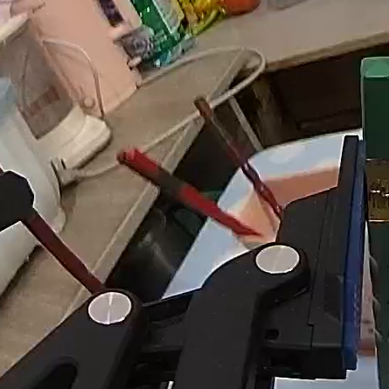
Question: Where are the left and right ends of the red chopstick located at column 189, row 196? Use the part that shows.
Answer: column 121, row 150 and column 258, row 239

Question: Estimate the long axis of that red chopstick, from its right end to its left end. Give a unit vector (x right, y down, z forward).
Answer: [-0.71, -0.45, -0.54]

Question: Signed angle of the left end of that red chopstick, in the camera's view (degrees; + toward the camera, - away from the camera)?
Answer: 33

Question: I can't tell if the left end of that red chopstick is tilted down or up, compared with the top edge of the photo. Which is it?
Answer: Up.

